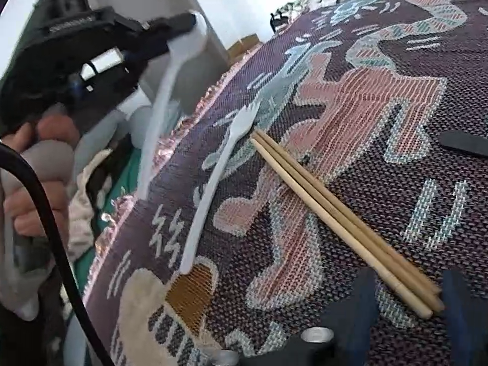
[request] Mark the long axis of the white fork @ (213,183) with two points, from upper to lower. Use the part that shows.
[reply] (254,97) and (182,274)
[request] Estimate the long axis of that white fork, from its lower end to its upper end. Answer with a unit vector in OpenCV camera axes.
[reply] x=0.30, y=-0.79, z=0.54
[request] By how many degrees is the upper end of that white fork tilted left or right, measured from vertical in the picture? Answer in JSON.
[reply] {"direction": "right", "degrees": 22}
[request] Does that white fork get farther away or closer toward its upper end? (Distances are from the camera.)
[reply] Farther away.
